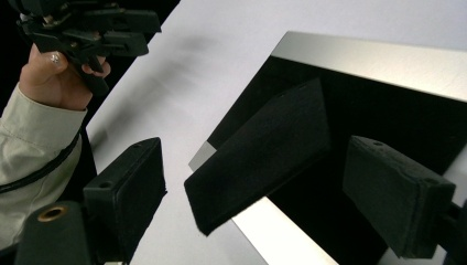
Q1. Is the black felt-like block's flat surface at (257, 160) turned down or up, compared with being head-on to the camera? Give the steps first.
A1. Normal (right, down, forward): [-0.45, -0.86, -0.24]
Result: Up.

